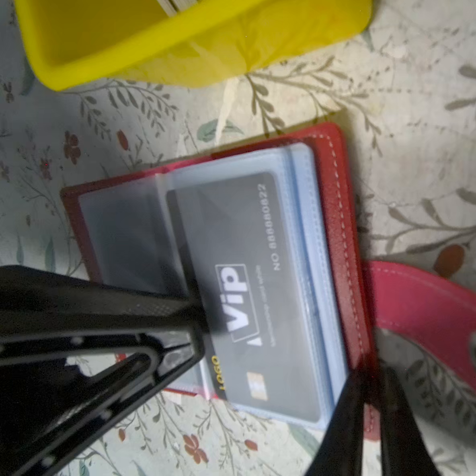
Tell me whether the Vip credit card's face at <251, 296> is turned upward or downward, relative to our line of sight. Down.
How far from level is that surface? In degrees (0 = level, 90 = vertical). 2°.
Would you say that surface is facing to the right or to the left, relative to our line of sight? Left.
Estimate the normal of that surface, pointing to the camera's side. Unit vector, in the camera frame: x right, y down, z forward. (-0.75, 0.23, -0.63)
